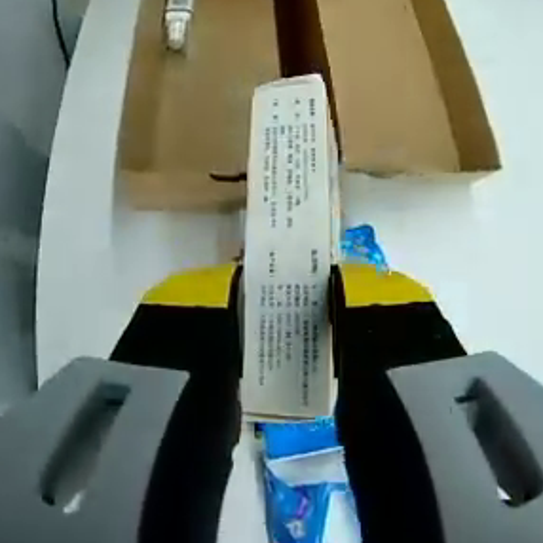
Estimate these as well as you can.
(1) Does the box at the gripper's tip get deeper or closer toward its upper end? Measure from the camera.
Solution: deeper
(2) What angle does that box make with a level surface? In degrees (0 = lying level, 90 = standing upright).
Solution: 2 deg
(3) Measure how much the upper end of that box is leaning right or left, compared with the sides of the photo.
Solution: right by 3 deg
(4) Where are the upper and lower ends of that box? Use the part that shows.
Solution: (295, 74) and (279, 420)
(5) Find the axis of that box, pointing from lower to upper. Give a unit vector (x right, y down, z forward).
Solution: [0.06, -0.99, 0.15]
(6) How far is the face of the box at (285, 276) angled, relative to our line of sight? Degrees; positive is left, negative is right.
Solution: 14
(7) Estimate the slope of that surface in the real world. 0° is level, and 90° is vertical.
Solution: 17 deg
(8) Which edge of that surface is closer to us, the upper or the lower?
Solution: lower
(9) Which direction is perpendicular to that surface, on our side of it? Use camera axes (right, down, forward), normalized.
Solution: [-0.27, -0.16, -0.95]
